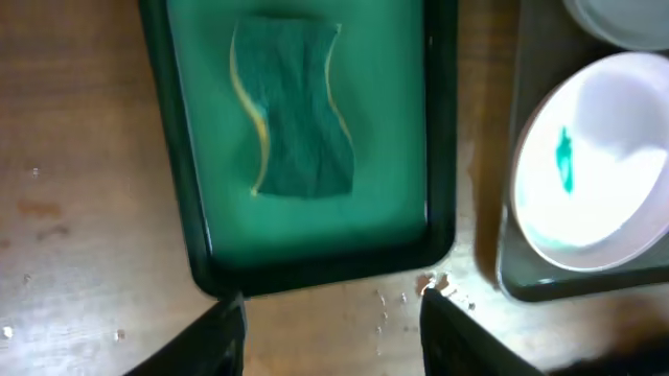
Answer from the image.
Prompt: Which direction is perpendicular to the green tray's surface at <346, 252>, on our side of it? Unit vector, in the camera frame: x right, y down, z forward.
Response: (0.18, 0.23, -0.96)

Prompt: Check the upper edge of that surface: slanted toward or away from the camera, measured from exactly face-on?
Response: Toward

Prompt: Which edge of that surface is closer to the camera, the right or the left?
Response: Left

